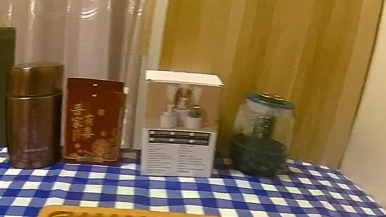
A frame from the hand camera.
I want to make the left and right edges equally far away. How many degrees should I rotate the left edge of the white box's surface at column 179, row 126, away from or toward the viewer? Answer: turn it away from the viewer by 5°
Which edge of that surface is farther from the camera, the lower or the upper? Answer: the lower edge
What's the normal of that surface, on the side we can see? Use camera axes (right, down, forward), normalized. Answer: (0.12, 0.21, -0.97)
